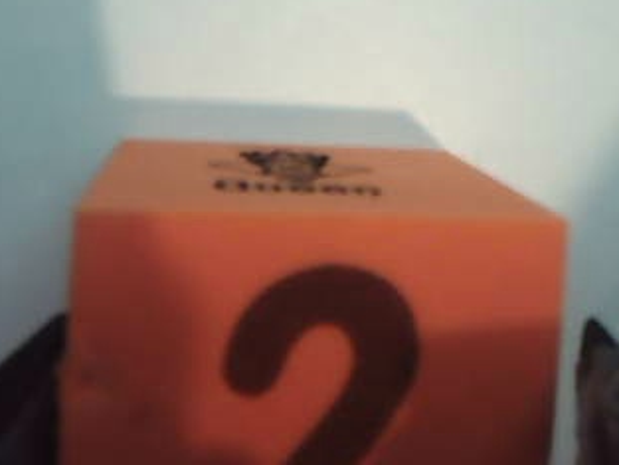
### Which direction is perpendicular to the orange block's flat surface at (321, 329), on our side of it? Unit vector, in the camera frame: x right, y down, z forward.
x=0.12, y=0.21, z=-0.97

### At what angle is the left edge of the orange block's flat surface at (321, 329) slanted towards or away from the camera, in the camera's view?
Towards by 8°.

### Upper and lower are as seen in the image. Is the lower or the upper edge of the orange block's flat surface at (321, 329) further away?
Lower.

